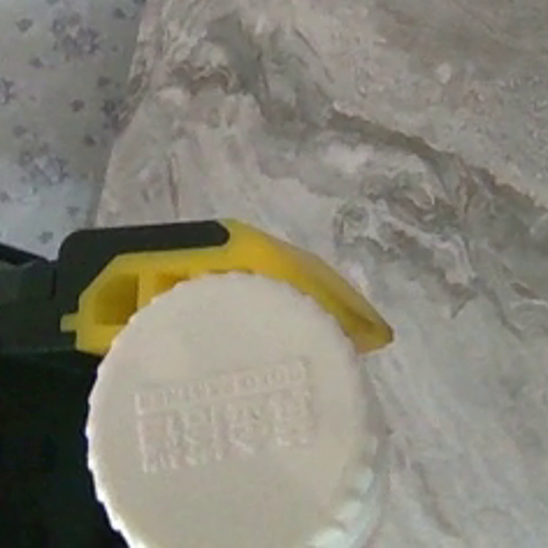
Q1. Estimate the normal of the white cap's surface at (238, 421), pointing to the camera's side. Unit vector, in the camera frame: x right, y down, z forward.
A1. x=-0.08, y=-0.27, z=-0.96

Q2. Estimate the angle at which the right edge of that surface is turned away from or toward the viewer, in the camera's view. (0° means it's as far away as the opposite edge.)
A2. Toward by 7 deg

